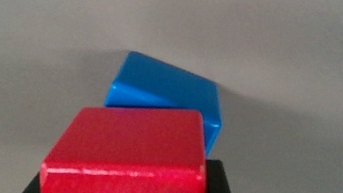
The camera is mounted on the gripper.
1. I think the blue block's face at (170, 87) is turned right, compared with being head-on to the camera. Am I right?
Yes
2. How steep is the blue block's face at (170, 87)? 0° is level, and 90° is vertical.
87 degrees
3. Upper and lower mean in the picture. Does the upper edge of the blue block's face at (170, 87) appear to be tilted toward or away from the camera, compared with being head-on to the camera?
Away
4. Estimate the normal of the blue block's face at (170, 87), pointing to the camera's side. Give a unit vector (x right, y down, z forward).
(0.35, -0.84, -0.42)
